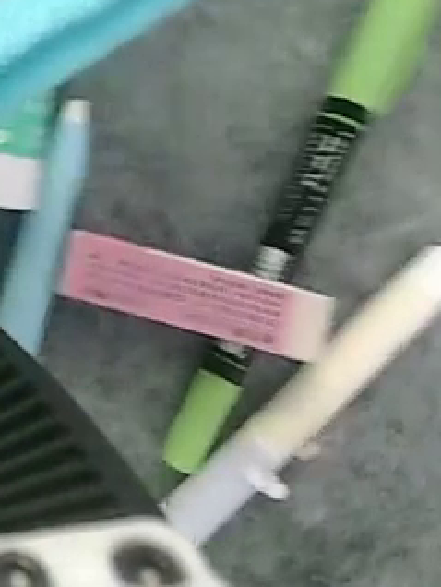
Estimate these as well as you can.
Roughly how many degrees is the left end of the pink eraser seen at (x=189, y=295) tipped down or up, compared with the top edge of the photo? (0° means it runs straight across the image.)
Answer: Up by 16°
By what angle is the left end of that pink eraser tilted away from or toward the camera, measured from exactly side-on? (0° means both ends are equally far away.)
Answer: Toward the camera by 19°
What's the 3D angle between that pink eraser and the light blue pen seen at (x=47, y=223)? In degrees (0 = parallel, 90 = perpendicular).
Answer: 90°
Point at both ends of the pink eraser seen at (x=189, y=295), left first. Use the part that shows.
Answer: (x=66, y=260) and (x=328, y=335)
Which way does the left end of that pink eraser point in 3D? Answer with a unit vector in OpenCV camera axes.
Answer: x=-0.91, y=-0.25, z=-0.34
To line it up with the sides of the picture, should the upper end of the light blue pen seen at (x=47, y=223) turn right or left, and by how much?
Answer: Turn it left by 16°
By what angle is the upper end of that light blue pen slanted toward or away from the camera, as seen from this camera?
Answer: 0°
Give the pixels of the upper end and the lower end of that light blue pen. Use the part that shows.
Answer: (x=82, y=100) and (x=12, y=347)
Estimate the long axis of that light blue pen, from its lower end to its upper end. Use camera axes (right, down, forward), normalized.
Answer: x=0.28, y=-0.96, z=-0.02
